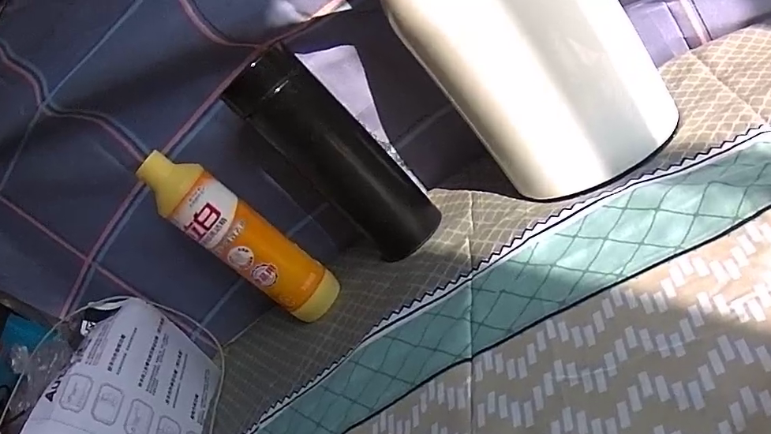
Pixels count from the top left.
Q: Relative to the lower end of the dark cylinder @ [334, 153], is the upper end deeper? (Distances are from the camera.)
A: no
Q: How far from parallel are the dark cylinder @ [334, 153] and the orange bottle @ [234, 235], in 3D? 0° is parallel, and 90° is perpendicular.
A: 4°
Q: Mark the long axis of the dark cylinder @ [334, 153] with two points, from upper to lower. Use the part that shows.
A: [249, 64] and [420, 246]
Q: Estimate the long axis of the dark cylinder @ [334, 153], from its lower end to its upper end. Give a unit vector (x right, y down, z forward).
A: [-0.63, -0.70, -0.34]
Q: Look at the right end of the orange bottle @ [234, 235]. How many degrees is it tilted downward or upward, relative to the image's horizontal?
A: 38° down
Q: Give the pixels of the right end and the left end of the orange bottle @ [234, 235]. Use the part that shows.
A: [328, 309] and [142, 163]
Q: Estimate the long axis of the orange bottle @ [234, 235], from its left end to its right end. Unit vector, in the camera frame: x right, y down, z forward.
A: [0.68, 0.67, 0.30]
